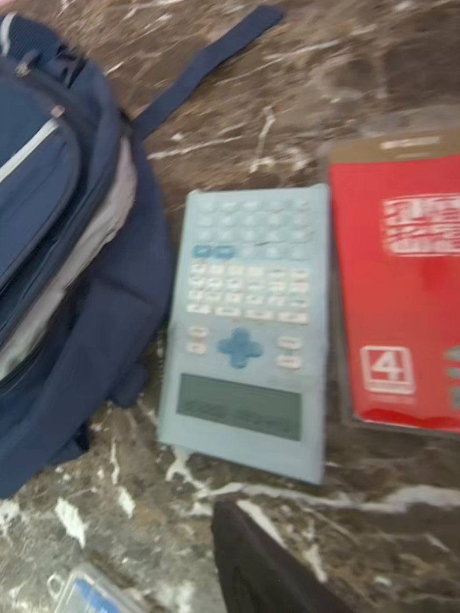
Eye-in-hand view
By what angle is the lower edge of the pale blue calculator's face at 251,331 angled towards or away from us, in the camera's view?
Towards by 16 deg

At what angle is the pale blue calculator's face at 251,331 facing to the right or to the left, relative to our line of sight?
Right by 3 deg

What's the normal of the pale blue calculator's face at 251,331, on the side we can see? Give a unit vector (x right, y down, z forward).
(0.00, -0.33, -0.94)

